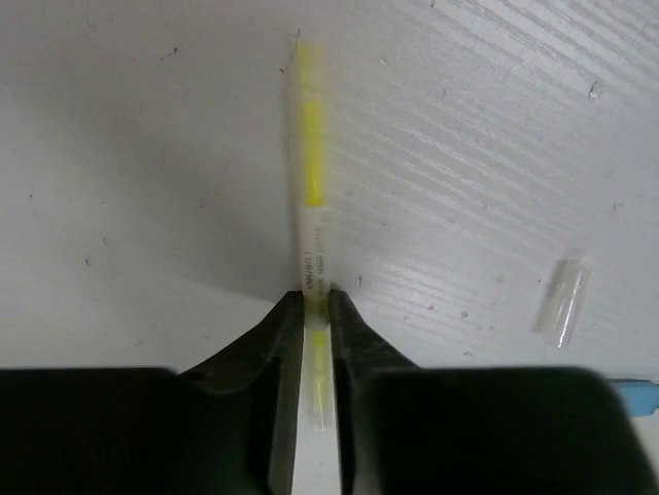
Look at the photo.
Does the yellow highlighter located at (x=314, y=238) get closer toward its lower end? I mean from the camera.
No.
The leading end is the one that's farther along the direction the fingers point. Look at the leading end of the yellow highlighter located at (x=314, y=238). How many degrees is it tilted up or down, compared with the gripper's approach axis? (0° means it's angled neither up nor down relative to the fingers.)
66° up.
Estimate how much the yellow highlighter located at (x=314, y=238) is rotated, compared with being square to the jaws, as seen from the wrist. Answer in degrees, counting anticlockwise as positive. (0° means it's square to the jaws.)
0
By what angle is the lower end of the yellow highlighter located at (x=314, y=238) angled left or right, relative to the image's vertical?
2° right.
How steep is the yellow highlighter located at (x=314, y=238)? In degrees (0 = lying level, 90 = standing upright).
1°.
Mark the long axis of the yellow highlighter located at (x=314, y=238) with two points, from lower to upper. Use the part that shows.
(x=321, y=428) and (x=306, y=42)
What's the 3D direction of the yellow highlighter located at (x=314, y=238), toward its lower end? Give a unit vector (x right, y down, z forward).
x=0.02, y=0.90, z=0.44
